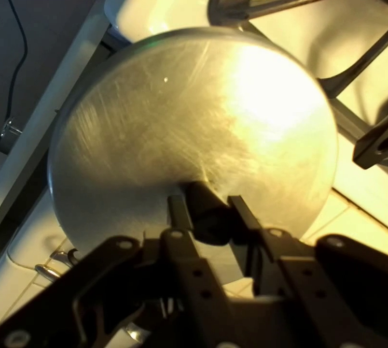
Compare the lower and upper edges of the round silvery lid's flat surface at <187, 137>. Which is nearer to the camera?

Upper

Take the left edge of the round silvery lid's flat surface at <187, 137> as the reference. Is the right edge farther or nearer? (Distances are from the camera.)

Farther

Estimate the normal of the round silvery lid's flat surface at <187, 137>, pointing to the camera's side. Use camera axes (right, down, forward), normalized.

[0.18, 0.46, -0.87]

